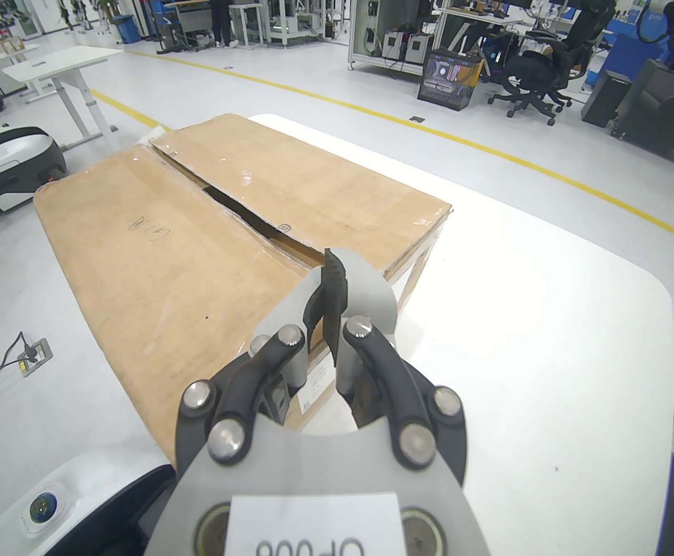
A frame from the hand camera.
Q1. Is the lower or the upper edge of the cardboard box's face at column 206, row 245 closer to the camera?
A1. the lower edge

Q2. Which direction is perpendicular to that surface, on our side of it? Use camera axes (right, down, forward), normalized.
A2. [0.02, -0.59, -0.81]

